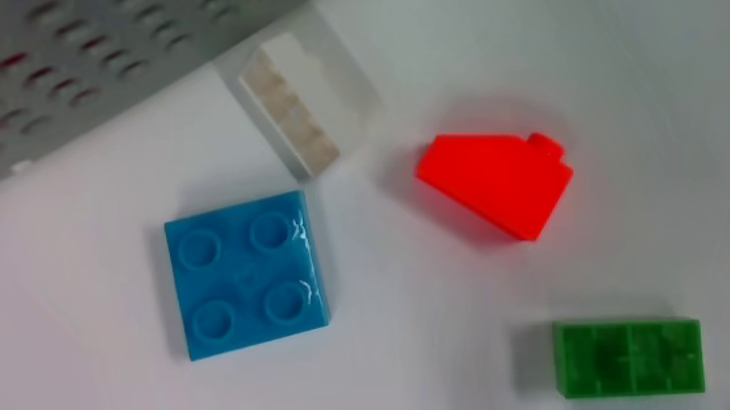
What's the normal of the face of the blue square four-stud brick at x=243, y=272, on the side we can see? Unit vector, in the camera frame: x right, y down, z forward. x=-0.02, y=-0.03, z=-1.00
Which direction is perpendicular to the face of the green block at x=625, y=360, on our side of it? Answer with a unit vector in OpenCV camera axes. x=-0.12, y=-0.13, z=-0.98
